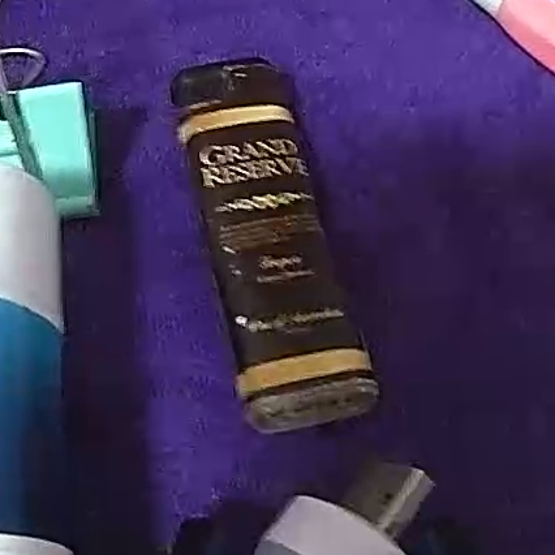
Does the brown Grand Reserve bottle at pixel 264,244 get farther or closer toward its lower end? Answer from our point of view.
Closer
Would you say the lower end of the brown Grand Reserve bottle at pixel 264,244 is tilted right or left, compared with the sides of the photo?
Right
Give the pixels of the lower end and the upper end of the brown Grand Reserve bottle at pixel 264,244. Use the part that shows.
313,427 and 217,60
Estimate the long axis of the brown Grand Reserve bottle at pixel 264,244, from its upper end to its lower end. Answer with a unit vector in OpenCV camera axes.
(0.22, 0.85, -0.48)
